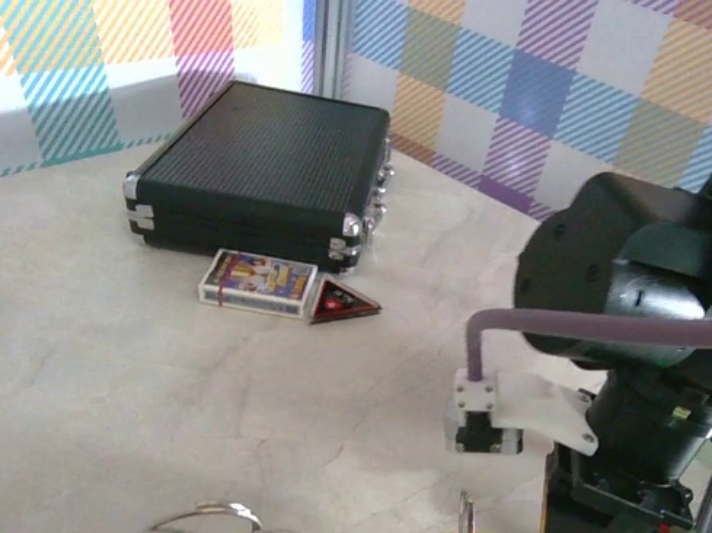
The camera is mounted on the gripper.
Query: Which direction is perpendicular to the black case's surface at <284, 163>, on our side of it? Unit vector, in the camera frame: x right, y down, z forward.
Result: x=0.10, y=-0.82, z=-0.56
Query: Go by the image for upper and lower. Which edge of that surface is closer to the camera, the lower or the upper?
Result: the lower edge
